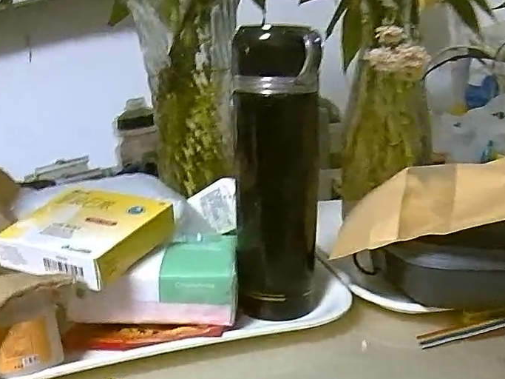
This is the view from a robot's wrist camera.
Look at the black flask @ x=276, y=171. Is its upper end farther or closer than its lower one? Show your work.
Ends: upper x=278, y=24; lower x=273, y=321
Axis, lower to upper (right, down, forward): [0.00, -0.97, -0.24]
Result: closer
